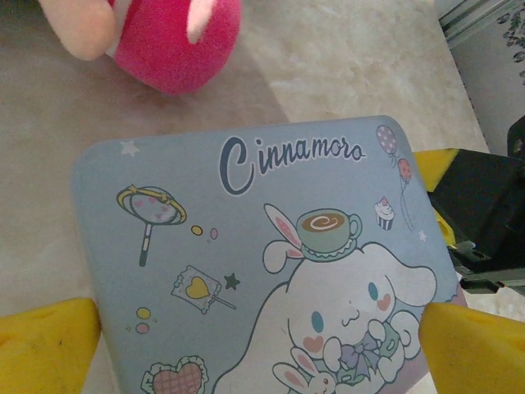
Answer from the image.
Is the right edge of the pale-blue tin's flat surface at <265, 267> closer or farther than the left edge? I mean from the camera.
Farther
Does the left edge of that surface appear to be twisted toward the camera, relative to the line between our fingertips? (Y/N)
Y
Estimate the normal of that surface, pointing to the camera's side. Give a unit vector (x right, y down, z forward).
[0.52, -0.23, -0.82]
